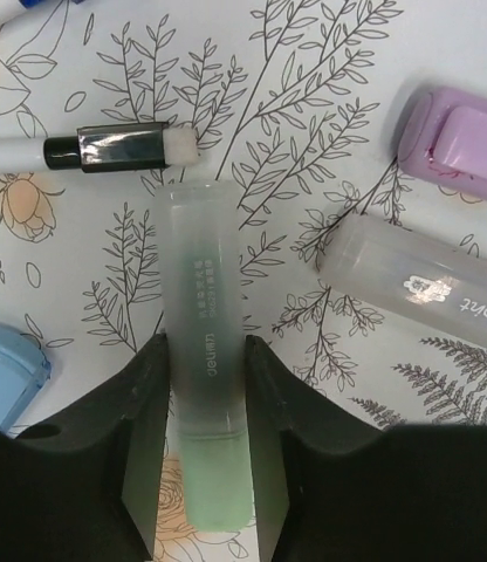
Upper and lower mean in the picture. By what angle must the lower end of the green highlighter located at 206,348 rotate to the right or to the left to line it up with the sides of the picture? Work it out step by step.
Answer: Ends: lower 220,532; upper 194,181
Result: Turn it 4° left.
